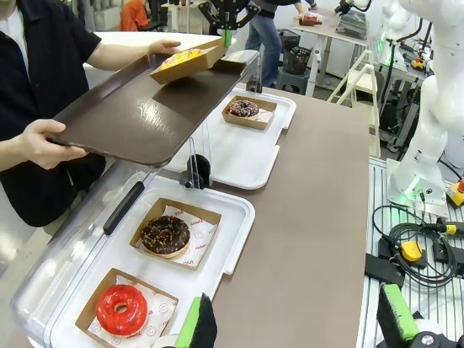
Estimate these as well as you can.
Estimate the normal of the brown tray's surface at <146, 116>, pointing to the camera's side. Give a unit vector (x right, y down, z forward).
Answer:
x=-0.02, y=-0.76, z=-0.65
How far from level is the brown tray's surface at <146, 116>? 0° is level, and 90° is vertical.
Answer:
4 degrees
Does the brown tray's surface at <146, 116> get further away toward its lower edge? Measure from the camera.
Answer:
nope
